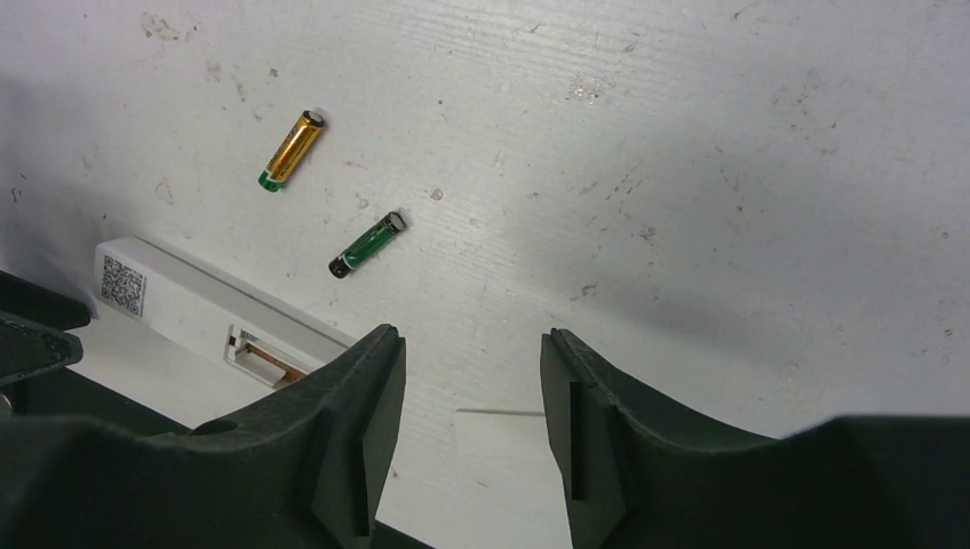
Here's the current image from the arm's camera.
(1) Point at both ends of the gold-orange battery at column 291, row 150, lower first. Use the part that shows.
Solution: column 265, row 188 and column 317, row 113
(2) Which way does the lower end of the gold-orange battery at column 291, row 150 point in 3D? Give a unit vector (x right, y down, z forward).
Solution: x=-0.66, y=0.65, z=0.37
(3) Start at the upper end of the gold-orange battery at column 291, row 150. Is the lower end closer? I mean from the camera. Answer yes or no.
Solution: No.
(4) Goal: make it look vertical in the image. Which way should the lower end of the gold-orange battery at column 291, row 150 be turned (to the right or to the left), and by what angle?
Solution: Turn it right by 35°.
